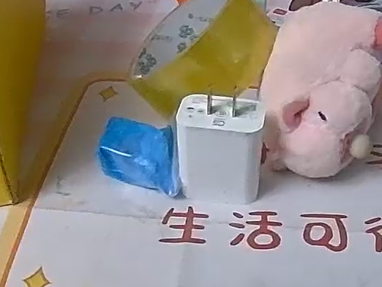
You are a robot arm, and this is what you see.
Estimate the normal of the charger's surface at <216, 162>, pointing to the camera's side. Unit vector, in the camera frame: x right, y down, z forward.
(-0.20, 0.62, -0.76)
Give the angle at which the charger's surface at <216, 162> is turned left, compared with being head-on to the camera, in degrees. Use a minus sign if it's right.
12
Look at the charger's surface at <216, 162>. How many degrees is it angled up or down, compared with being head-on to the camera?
41 degrees down
